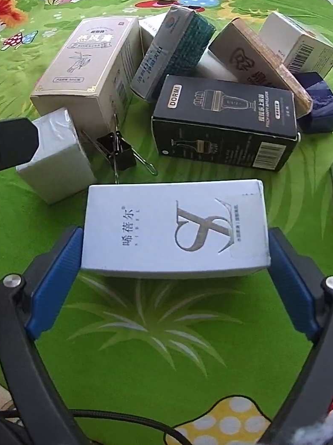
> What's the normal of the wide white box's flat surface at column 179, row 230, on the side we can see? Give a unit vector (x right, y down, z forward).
x=-0.12, y=-0.27, z=-0.95
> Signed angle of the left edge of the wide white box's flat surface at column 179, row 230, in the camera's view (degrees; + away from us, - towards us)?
5
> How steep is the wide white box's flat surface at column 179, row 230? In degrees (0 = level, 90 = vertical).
3°
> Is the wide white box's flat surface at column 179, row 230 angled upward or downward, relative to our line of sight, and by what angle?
Up by 14°
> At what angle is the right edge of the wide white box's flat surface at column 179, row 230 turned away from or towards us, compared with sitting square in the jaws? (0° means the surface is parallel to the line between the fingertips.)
Towards by 6°
